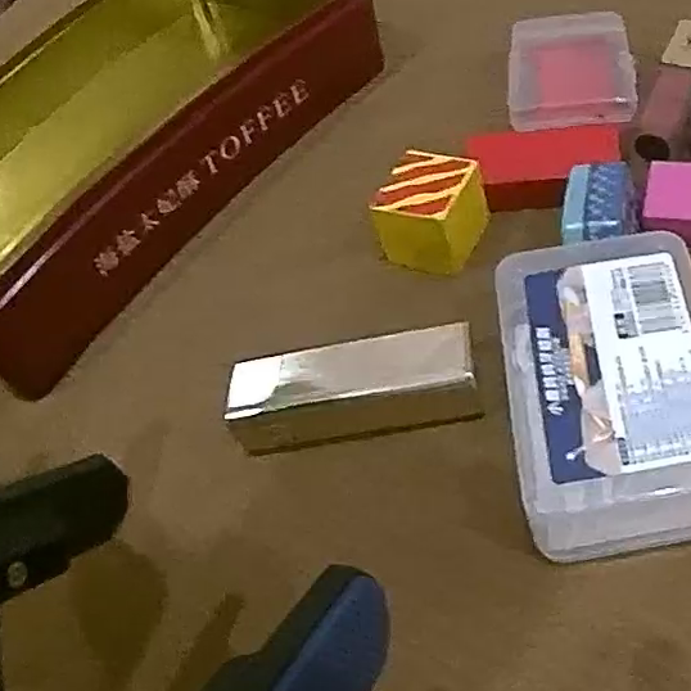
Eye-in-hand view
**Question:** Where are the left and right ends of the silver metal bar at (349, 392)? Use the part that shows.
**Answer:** (223, 415) and (476, 369)

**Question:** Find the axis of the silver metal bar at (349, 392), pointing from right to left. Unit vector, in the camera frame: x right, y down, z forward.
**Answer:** x=-0.95, y=0.17, z=0.25

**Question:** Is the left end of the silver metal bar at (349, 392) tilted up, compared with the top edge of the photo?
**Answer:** no

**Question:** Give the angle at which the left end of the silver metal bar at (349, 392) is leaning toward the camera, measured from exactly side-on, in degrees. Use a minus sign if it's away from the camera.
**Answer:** -15

